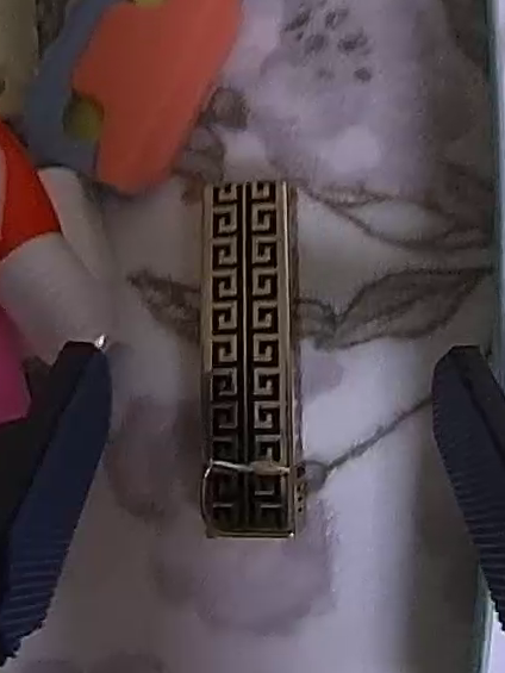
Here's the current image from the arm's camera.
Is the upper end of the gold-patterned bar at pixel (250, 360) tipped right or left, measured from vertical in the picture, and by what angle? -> 0 degrees.
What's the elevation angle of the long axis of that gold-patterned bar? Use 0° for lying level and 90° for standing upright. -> 0 degrees.
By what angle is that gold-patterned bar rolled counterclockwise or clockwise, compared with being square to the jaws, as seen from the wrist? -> 0 degrees.
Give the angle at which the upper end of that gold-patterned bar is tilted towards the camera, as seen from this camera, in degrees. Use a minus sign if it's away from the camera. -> -4
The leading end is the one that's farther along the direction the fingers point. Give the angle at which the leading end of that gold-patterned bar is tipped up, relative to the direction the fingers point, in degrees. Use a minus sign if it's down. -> 56
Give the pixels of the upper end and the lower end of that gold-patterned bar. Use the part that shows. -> (251, 180) and (251, 539)
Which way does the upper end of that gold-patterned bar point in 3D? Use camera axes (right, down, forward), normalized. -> x=0.00, y=-1.00, z=0.09
